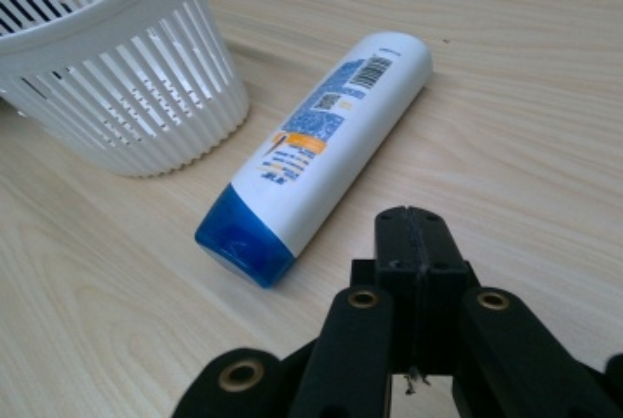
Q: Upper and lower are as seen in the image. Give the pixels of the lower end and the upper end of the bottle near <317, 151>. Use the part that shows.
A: <225, 266> and <412, 33>
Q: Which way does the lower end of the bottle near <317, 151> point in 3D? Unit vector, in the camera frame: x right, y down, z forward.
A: [-0.56, 0.76, -0.32]
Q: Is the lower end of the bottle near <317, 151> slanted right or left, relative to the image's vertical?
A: Left
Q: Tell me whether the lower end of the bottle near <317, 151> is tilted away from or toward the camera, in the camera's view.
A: Toward the camera
